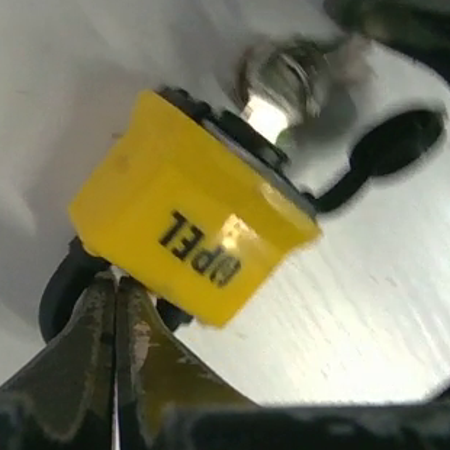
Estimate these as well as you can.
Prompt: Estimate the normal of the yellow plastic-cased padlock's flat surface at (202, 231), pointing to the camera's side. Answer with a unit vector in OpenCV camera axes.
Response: x=0.27, y=0.31, z=-0.91

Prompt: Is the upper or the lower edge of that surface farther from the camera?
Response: the lower edge

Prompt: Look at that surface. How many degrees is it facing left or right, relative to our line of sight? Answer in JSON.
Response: {"direction": "right", "degrees": 14}

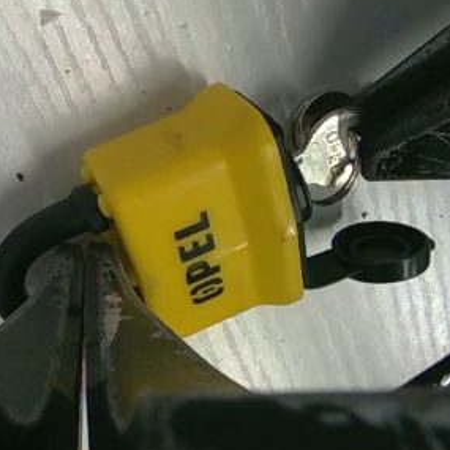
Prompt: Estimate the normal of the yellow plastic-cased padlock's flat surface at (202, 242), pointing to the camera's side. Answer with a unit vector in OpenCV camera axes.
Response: x=0.36, y=0.47, z=-0.81

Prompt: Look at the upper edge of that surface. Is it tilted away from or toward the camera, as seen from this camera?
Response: toward

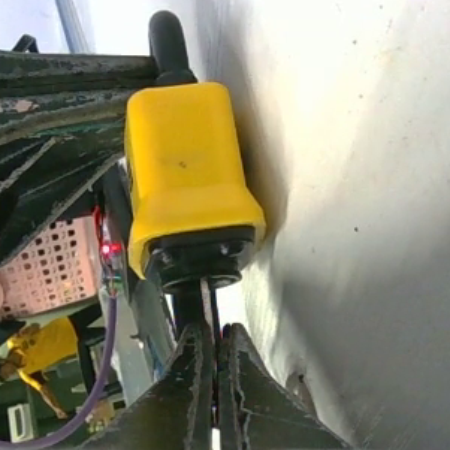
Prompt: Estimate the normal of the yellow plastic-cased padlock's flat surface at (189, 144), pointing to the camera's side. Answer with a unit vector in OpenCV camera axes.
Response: x=0.07, y=-0.30, z=-0.95

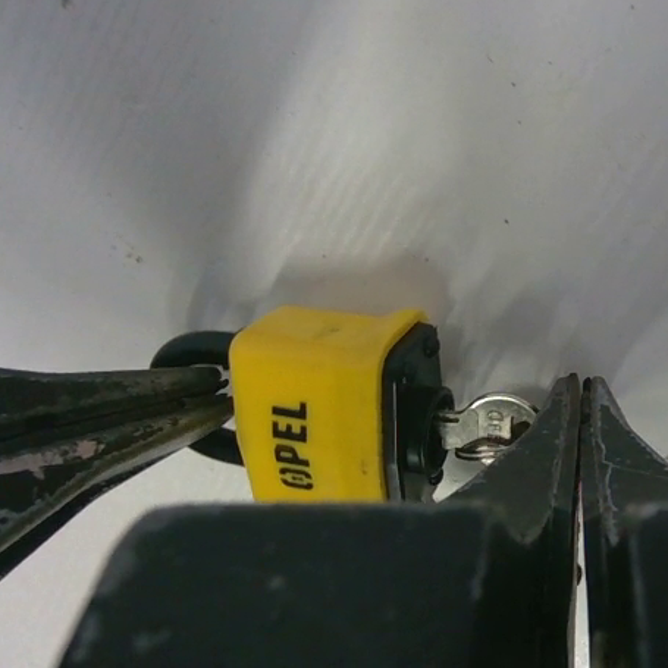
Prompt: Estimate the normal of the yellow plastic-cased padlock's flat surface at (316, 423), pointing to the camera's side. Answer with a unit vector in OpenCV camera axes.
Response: x=-0.46, y=0.35, z=-0.81

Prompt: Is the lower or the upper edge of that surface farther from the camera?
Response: the lower edge

